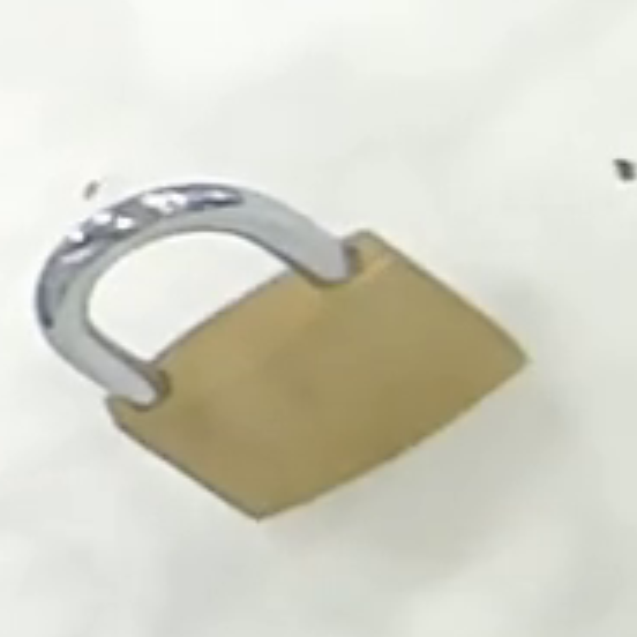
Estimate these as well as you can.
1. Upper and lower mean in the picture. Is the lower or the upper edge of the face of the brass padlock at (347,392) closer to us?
Upper.
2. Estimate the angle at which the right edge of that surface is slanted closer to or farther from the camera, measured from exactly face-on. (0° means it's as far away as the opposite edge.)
Farther by 16 degrees.
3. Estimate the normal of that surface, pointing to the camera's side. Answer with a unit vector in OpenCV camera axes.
(0.22, 0.60, -0.77)
